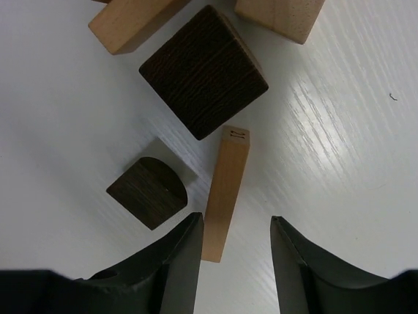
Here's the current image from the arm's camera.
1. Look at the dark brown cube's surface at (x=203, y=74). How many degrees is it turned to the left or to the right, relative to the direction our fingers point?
2 degrees to the left
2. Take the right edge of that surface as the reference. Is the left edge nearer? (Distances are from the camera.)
no
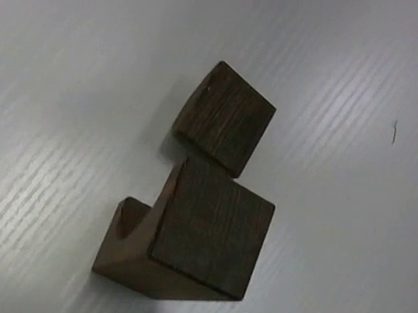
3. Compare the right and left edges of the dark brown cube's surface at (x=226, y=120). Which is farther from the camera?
the right edge
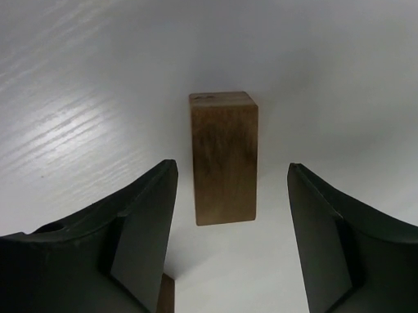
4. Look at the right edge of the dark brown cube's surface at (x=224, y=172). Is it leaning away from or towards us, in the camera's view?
away from us
